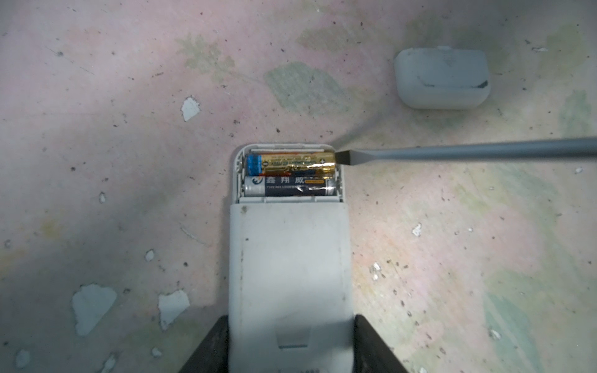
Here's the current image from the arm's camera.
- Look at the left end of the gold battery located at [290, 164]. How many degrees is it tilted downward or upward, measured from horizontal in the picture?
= Downward by 1°
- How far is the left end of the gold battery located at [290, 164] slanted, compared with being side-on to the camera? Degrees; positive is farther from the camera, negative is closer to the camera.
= -4
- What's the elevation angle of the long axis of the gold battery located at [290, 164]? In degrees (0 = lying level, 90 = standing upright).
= 1°
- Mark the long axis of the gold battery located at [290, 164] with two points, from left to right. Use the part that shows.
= [245, 165] and [335, 163]
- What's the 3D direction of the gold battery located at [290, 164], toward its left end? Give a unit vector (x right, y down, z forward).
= x=-0.99, y=0.02, z=-0.11
